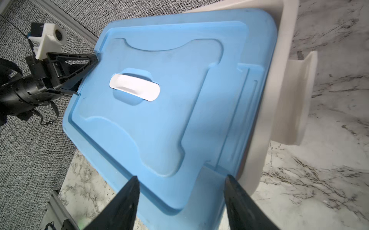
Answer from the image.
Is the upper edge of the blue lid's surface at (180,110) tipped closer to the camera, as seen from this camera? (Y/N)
N
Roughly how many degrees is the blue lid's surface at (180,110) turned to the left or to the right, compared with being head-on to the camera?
Left by 28 degrees
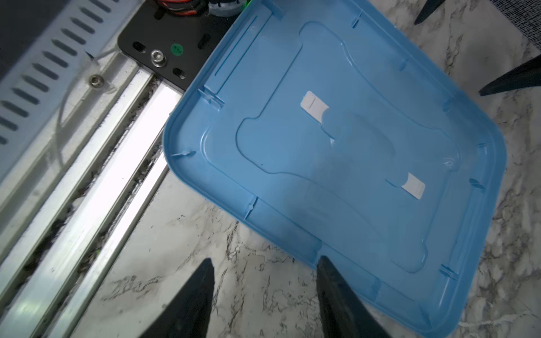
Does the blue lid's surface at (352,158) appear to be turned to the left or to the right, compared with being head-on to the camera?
Right
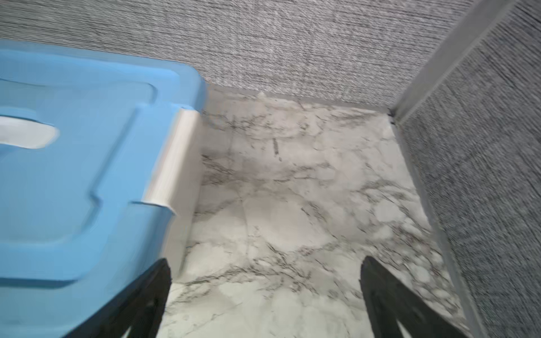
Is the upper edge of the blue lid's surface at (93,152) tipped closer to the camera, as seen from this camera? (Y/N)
N
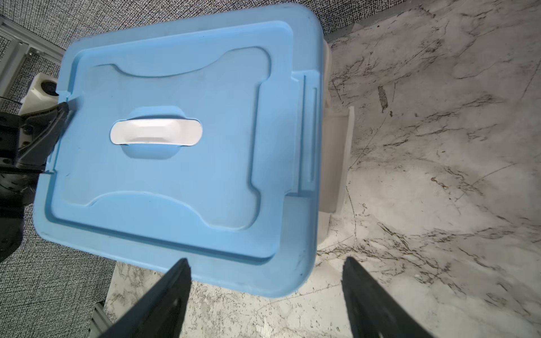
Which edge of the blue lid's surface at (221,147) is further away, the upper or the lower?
Upper
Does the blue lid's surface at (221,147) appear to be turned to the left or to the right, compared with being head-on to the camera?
Left
